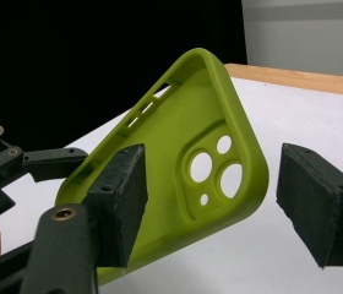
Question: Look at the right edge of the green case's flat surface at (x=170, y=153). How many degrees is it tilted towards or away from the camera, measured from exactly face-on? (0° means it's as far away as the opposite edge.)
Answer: Towards the camera by 49 degrees

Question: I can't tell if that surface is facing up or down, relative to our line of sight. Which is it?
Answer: Up

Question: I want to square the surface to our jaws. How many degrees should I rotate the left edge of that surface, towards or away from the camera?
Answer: Turn it towards the camera by 43 degrees

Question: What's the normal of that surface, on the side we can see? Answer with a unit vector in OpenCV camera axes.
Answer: x=-0.73, y=-0.30, z=-0.62

